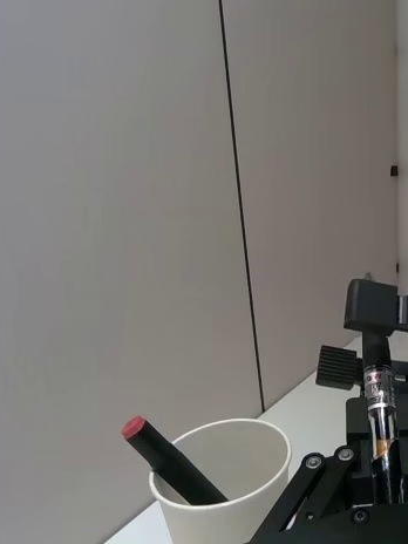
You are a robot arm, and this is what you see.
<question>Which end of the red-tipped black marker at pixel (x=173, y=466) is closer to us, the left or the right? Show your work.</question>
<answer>Ends: right (x=218, y=509); left (x=127, y=423)
Axis, left to right (right, down, forward): [0.64, 0.77, 0.09]
Result: the left end</answer>
